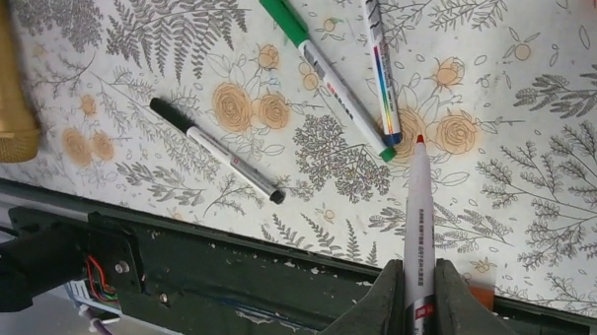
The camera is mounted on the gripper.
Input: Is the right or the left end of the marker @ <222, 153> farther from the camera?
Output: left
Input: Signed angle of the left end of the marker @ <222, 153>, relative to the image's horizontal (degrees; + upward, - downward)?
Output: 37
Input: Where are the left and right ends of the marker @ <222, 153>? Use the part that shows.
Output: <151, 99> and <283, 200>
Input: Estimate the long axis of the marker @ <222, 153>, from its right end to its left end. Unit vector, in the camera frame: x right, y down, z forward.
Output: (-0.73, -0.55, 0.40)
